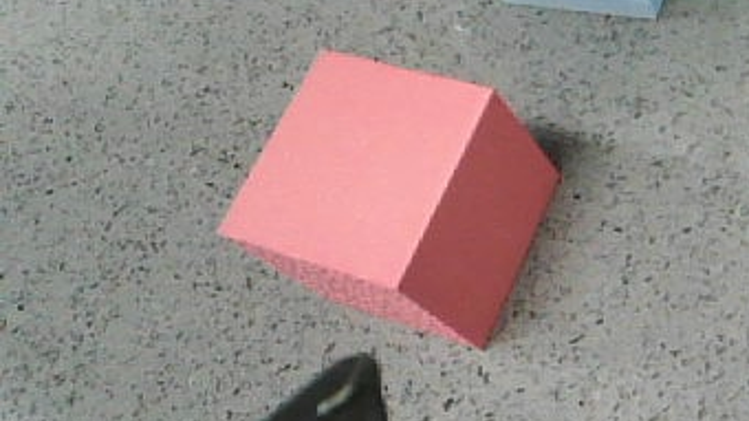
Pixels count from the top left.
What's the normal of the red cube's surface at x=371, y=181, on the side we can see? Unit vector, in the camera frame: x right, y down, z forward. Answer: [-0.45, -0.39, -0.81]
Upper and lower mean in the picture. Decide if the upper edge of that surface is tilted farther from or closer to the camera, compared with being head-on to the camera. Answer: farther
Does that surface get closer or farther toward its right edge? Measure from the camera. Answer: closer
